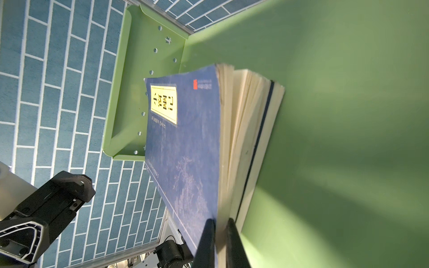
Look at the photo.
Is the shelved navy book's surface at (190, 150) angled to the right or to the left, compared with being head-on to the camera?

left

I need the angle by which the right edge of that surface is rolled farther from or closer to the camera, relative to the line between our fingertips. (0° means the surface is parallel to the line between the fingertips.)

54° closer

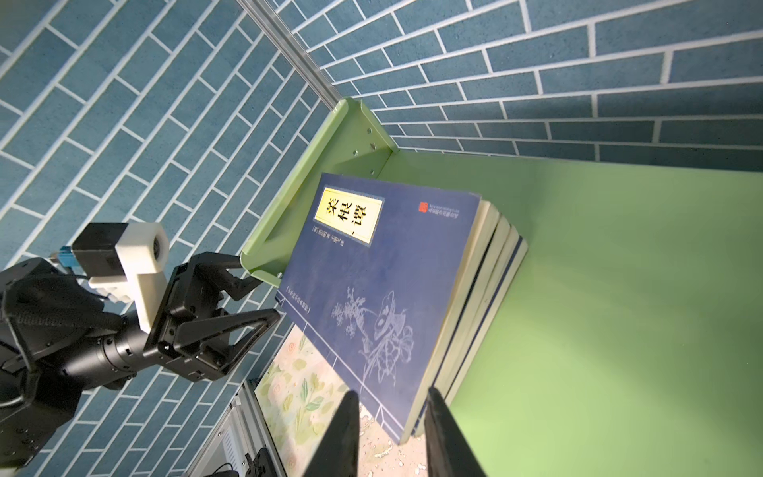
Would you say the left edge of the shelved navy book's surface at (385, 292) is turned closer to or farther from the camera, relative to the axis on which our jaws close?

farther

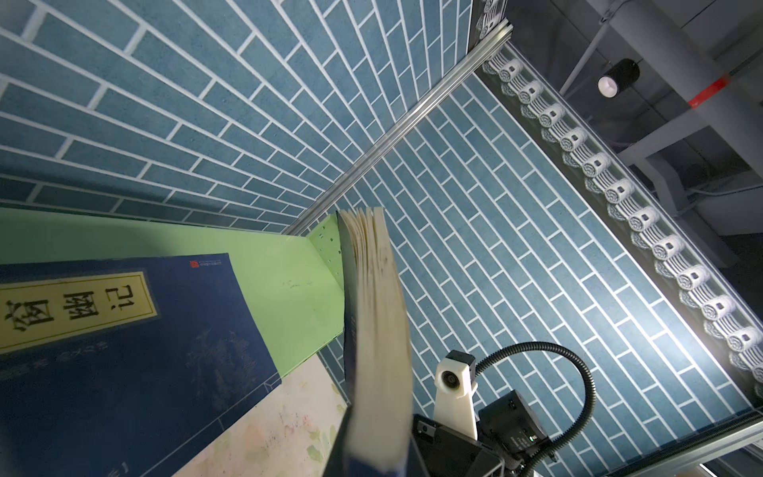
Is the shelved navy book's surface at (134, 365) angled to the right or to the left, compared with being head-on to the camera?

right

